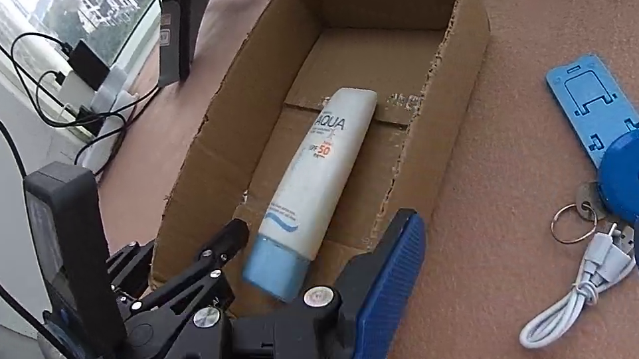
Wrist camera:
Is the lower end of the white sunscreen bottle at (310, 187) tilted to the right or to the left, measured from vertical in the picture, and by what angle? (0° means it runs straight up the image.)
To the left by 24°.
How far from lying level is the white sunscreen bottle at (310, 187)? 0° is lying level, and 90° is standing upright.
5°.
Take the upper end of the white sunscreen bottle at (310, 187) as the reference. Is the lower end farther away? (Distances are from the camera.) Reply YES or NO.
NO
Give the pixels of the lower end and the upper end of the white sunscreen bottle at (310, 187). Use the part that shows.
(267, 293) and (361, 84)
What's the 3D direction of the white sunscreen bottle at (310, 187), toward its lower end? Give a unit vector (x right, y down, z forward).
x=-0.43, y=0.88, z=-0.21
